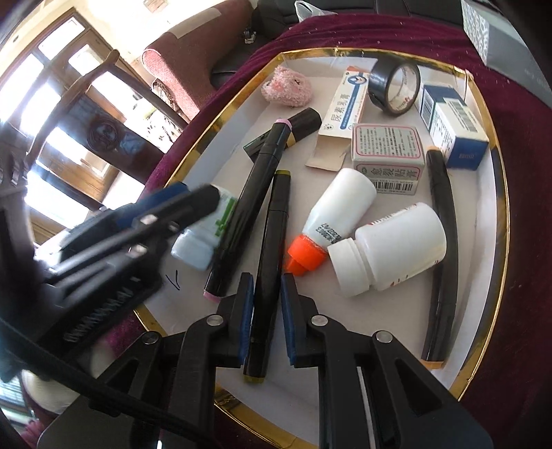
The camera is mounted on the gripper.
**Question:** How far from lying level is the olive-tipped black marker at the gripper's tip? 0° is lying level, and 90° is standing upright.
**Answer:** 1°

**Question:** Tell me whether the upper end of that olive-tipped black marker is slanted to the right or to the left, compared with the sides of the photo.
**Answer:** To the right

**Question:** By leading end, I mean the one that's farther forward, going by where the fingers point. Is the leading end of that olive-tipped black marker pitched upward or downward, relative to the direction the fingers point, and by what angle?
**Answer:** Upward by 53°

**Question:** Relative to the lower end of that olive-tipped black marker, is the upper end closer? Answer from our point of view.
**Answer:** No

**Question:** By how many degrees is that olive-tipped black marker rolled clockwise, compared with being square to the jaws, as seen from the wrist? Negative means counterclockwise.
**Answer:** 10

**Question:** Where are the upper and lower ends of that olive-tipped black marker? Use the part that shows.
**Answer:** (284, 170) and (253, 382)

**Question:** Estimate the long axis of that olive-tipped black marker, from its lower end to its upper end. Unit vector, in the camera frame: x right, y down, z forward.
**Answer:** [0.13, -0.91, 0.40]

